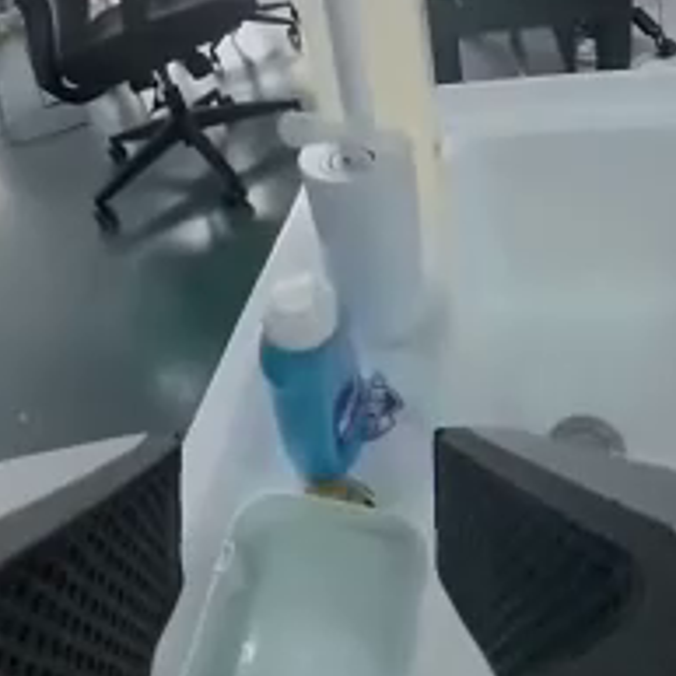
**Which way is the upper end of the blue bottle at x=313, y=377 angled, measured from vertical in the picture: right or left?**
left

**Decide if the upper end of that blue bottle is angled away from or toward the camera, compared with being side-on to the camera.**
toward the camera

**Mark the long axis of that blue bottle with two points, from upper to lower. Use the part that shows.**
x=295, y=274 and x=331, y=484

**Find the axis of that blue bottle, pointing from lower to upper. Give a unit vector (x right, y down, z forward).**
[-0.09, -0.72, -0.69]

